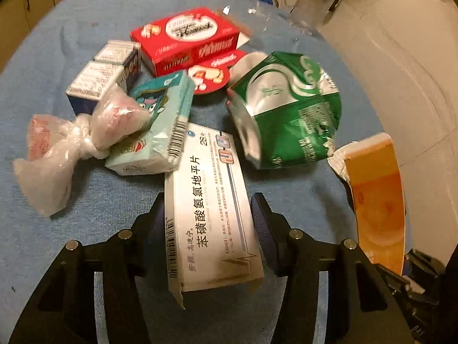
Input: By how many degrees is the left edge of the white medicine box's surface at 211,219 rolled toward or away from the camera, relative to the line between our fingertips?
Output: Toward the camera by 22°
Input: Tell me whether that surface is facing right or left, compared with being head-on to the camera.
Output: Right
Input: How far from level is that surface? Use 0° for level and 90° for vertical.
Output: 14°
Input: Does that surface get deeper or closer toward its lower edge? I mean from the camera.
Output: Closer
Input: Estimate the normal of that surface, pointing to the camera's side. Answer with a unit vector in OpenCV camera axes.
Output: [0.46, -0.49, -0.74]
